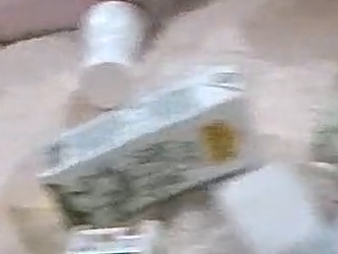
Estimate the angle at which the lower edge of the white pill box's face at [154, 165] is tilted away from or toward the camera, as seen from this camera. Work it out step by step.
Normal (right, down, forward): (0.10, 0.45, -0.89)
Result: 30 degrees away from the camera.
